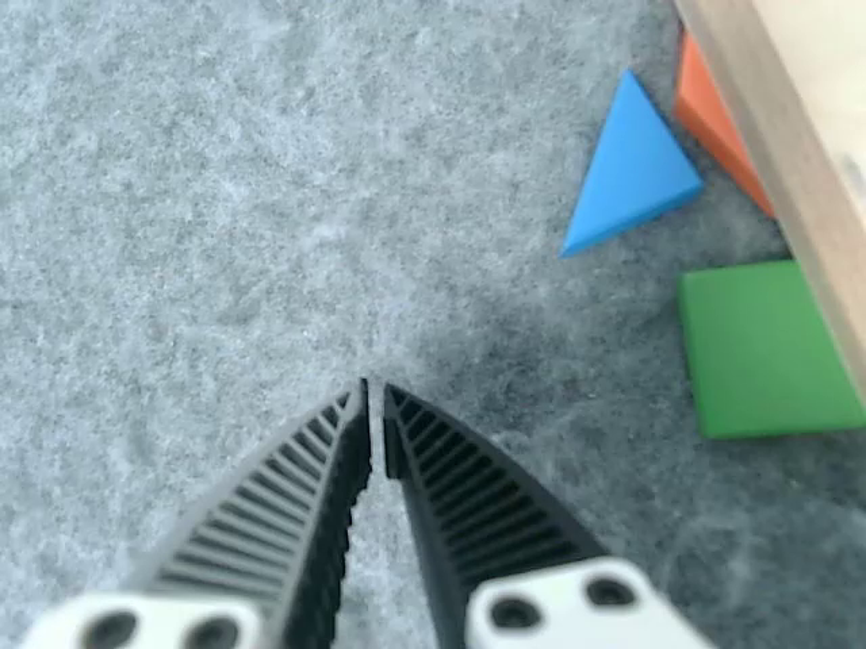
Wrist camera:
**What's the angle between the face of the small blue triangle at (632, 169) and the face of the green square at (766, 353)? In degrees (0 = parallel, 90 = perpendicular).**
1 degree

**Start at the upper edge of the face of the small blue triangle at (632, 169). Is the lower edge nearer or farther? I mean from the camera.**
nearer

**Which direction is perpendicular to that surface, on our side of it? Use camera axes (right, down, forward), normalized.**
[-0.29, -0.09, -0.95]

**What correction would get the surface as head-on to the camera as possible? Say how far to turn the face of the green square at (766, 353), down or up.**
turn it 2 degrees down

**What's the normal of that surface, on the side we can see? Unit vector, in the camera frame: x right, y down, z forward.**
[-0.27, -0.08, -0.96]

